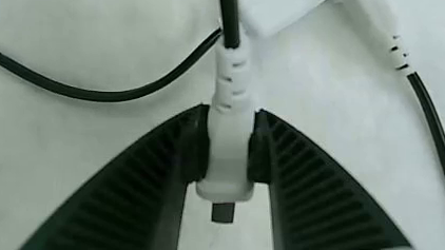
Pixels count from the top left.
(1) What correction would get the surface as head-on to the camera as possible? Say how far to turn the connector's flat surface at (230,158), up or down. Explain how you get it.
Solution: Normal (right, down, forward): [-0.03, 0.38, -0.93]
Result: Turn it 26 degrees up
